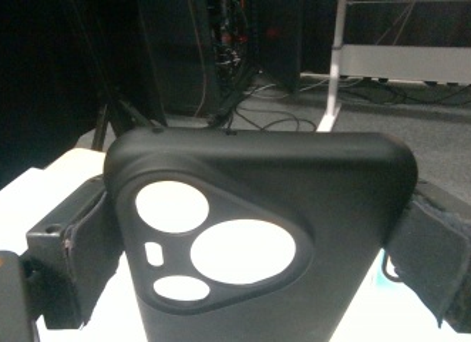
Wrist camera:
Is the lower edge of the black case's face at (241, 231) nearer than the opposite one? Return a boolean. false
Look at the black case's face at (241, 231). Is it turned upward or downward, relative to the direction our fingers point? downward
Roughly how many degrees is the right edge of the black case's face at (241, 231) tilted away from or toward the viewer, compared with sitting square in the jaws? 1 deg away from the viewer
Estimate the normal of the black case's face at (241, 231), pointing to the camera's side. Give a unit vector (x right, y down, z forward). [0.06, 0.48, -0.87]
